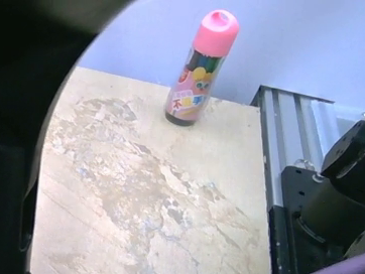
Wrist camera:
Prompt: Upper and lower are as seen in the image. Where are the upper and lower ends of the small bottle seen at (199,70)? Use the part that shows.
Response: (226,10) and (175,123)

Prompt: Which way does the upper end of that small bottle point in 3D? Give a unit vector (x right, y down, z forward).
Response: [0.34, -0.81, -0.49]

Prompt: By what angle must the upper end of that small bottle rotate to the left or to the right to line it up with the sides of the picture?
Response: Turn it left by 24 degrees

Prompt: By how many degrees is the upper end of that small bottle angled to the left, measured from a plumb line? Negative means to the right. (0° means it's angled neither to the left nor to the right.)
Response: -1

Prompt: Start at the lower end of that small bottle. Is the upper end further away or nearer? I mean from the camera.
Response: Nearer

